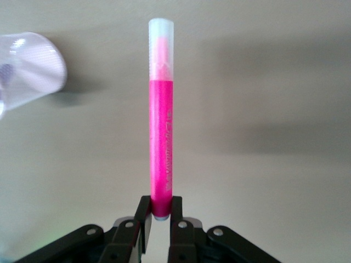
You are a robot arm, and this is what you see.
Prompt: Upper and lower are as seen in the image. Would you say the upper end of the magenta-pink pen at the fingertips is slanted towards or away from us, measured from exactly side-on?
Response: towards us

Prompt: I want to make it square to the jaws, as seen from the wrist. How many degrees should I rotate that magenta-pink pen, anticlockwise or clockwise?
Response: turn it 1 deg anticlockwise

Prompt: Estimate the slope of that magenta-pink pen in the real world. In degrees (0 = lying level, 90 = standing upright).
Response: 18 deg

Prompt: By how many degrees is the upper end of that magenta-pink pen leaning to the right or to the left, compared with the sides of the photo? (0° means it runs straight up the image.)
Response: 0 deg

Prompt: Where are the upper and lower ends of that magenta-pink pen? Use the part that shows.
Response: (161, 18) and (161, 220)

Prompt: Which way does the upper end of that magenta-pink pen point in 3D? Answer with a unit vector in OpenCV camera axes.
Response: (0.01, -0.98, -0.18)

